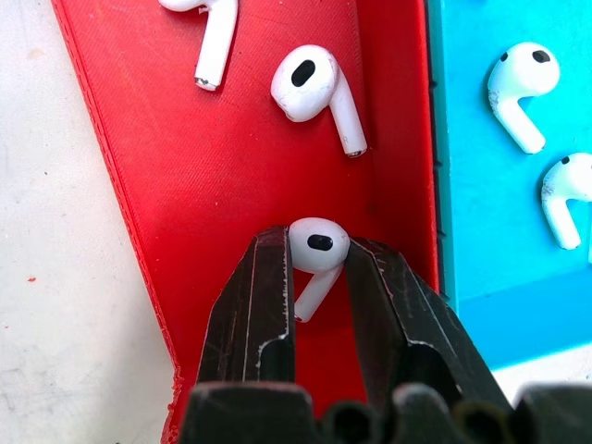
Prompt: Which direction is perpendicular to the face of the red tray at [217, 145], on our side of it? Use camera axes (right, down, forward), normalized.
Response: [0.16, 0.26, -0.95]

